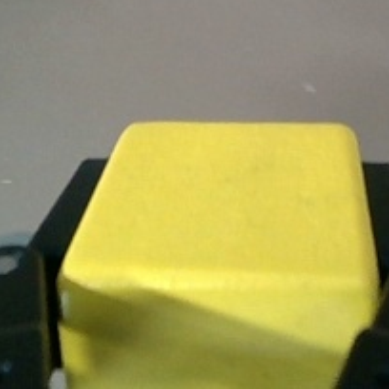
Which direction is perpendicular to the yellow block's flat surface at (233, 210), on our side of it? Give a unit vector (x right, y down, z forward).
[0.00, -0.82, -0.57]
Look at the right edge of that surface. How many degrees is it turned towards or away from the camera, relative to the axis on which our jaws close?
3 degrees away from the camera.
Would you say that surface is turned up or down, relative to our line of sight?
Up.
